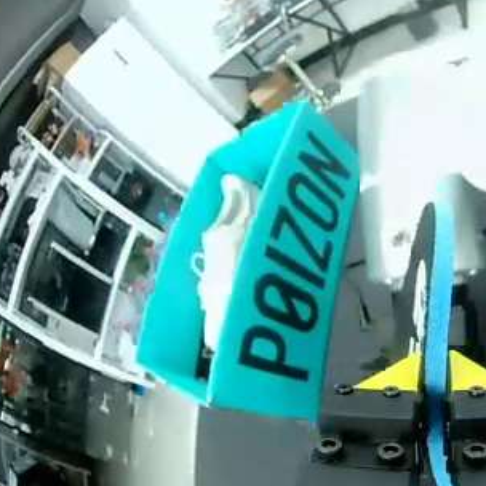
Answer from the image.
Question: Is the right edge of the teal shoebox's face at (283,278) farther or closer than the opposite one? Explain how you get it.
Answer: Normal (right, down, forward): x=0.54, y=-0.11, z=-0.83
Result: farther

